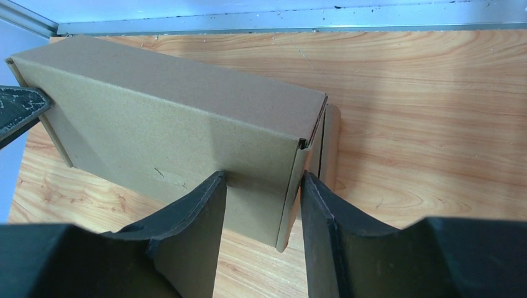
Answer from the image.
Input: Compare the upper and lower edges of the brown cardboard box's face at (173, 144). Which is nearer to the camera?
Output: The upper edge.
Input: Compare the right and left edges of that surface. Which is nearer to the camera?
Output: The right edge.
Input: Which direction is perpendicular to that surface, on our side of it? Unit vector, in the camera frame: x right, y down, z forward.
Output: [-0.35, 0.56, -0.75]
